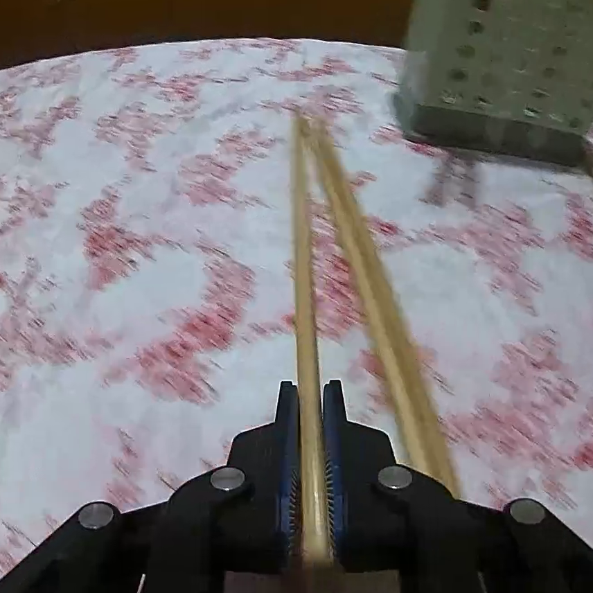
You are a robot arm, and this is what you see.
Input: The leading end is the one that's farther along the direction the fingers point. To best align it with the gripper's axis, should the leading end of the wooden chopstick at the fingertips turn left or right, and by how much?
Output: turn it 3 deg right
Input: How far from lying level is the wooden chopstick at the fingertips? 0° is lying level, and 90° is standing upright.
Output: 3 deg
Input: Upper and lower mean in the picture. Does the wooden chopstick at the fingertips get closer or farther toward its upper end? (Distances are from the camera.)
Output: farther
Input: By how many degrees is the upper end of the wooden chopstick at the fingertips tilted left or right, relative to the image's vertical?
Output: 3 deg left
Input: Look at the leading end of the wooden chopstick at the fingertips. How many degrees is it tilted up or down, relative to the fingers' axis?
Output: 34 deg up
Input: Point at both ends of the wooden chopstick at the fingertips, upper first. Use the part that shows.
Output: 297,115 and 317,566
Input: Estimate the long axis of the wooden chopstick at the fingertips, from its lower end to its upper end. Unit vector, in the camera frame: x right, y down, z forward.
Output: x=-0.02, y=-0.78, z=0.63
